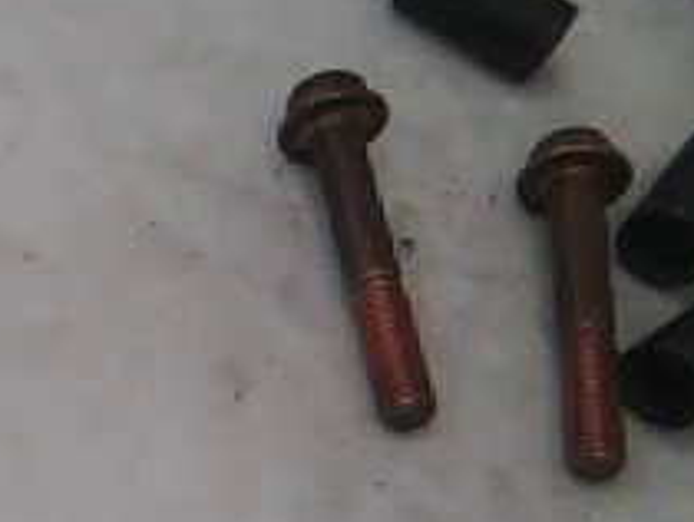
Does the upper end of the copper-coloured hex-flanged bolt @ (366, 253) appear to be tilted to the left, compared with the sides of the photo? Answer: Yes
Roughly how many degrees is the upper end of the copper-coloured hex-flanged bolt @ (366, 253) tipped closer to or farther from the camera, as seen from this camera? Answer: 34 degrees farther
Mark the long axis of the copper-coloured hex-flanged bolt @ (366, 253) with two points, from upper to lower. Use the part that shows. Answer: (319, 74) and (413, 429)
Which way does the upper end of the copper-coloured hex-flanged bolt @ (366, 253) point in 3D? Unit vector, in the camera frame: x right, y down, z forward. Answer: [-0.22, -0.80, 0.55]
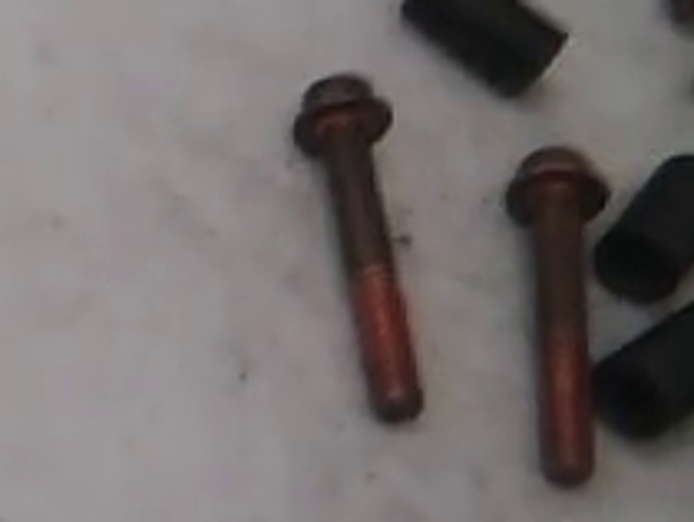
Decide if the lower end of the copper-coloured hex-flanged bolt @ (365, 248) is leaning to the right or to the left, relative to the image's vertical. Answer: Right
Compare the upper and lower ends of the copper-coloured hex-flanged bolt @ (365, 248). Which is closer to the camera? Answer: Lower
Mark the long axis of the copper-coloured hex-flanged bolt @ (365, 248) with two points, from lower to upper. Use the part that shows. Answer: (403, 421) and (328, 78)
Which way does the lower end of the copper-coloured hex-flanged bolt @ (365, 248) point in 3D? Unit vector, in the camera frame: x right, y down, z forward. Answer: [0.17, 0.84, -0.52]
